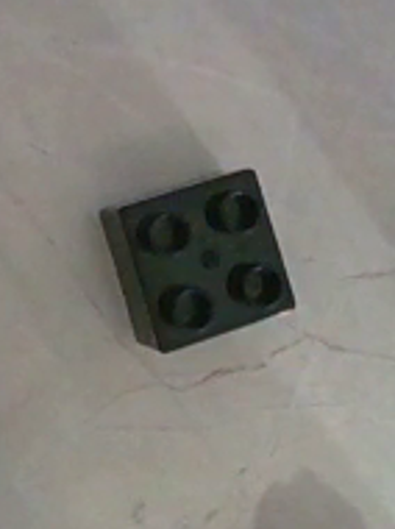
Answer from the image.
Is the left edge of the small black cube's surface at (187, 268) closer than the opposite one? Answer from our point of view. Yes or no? yes
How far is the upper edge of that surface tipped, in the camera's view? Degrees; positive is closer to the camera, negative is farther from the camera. 3
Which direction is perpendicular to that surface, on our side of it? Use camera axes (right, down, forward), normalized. [0.23, 0.05, -0.97]
